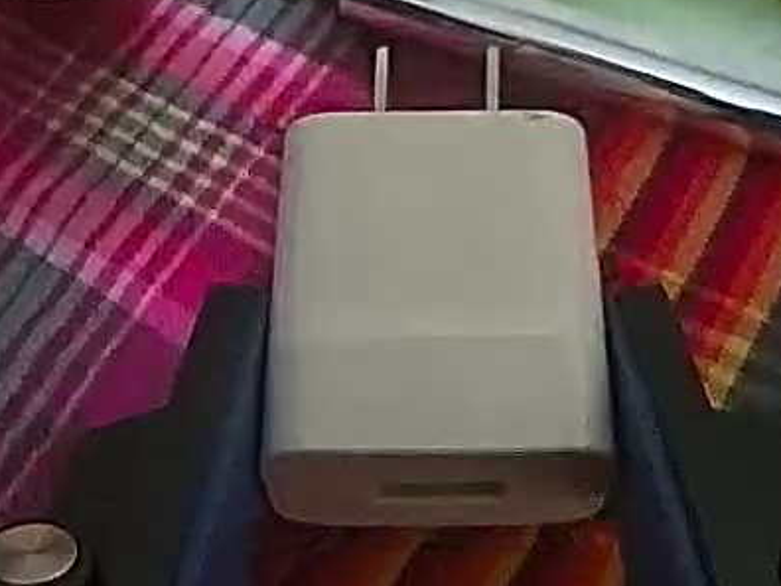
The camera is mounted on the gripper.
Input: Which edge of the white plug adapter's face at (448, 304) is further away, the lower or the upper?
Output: The upper edge.
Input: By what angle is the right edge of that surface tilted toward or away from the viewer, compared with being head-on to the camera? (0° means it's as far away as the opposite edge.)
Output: Toward the viewer by 2°.
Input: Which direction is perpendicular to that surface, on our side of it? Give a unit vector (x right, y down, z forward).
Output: [-0.07, -0.47, -0.88]
